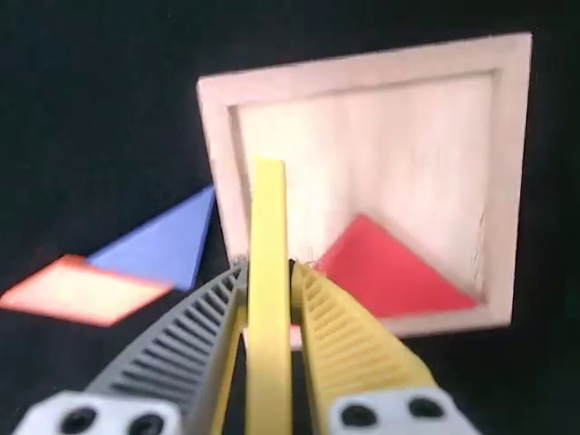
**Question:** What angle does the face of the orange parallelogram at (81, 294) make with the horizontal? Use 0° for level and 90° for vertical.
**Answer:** 10°

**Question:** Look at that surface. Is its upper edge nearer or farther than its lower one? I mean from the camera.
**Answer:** nearer

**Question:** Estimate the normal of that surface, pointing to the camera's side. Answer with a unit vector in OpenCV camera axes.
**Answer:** (-0.03, 0.53, -0.85)

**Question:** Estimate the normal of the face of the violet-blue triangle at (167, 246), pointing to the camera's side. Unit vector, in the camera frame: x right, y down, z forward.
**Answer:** (0.01, 0.28, -0.96)

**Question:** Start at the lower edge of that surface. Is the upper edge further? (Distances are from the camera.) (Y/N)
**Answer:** N

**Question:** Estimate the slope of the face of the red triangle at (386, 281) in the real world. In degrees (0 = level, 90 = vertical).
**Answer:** 4°

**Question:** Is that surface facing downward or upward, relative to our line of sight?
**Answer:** downward

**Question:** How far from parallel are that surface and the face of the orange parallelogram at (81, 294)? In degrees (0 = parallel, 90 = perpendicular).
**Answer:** 8°

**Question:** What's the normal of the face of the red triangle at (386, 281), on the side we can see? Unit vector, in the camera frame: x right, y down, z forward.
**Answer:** (-0.05, 0.41, -0.91)

